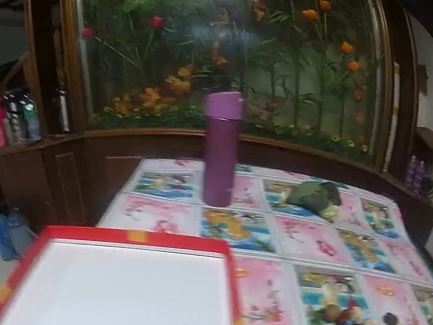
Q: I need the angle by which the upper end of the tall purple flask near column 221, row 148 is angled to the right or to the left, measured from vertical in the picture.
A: To the right by 4 degrees
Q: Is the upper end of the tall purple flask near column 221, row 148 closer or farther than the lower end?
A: Closer
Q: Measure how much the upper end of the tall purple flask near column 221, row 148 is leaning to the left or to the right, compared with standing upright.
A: To the left by 3 degrees
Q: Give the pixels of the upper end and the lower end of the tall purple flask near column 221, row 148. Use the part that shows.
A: column 224, row 90 and column 216, row 206
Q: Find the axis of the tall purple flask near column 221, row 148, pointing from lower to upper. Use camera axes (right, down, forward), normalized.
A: x=0.09, y=-0.95, z=-0.30
